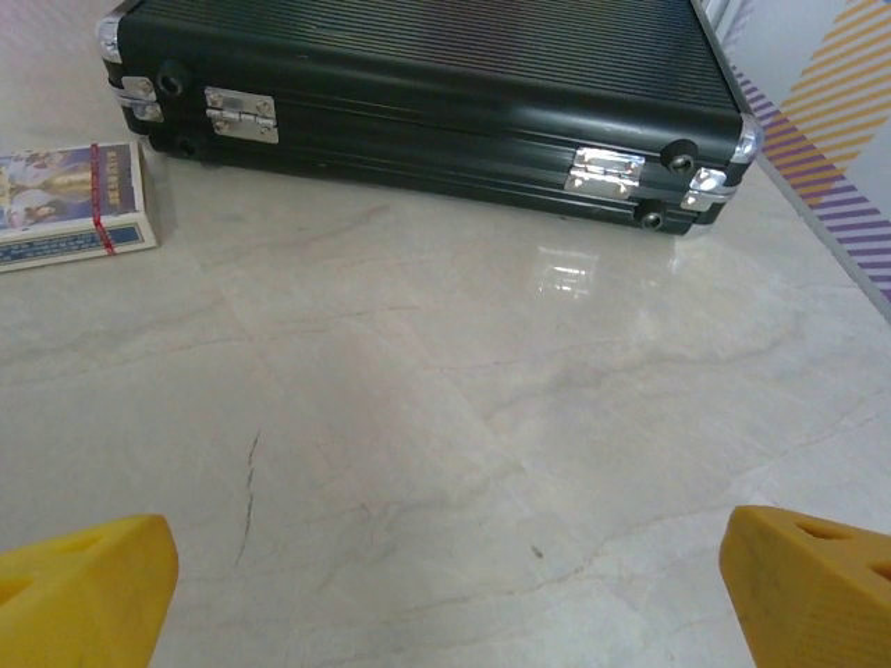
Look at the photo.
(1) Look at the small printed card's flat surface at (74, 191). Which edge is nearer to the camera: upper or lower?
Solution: lower
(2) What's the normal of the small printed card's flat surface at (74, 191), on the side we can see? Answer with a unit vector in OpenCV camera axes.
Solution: (0.11, -0.62, -0.78)
